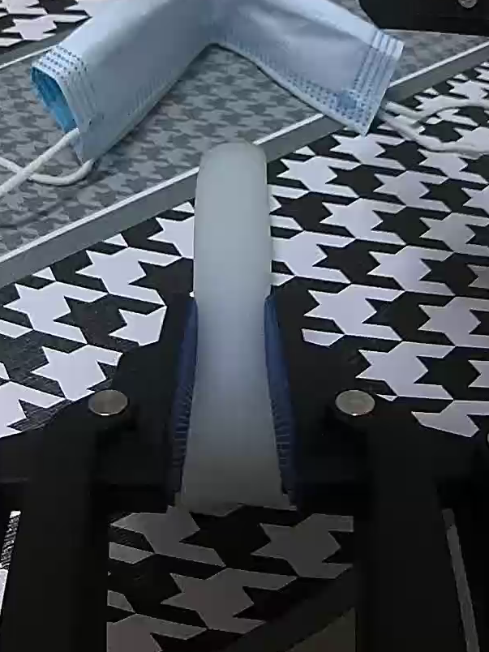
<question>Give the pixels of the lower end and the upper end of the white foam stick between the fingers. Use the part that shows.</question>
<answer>(233, 508) and (230, 143)</answer>
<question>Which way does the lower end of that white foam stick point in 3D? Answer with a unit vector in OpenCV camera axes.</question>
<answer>(0.02, 0.89, -0.46)</answer>
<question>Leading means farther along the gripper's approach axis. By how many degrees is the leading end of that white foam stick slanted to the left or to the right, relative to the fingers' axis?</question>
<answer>0°</answer>
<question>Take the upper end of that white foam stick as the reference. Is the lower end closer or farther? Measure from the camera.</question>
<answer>Closer</answer>
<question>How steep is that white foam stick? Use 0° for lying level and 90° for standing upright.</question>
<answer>3°</answer>
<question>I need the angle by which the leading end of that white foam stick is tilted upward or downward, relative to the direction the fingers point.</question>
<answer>30° upward</answer>
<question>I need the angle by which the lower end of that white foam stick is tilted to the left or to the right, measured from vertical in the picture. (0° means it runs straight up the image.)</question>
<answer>0°</answer>
